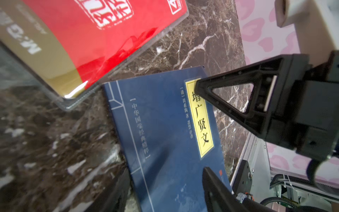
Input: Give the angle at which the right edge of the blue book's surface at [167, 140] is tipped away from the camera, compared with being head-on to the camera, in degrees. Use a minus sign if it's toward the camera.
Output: 40
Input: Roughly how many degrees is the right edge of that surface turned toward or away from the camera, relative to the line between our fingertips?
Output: 38° away
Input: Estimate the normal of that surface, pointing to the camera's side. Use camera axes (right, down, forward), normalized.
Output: (0.65, -0.05, -0.76)
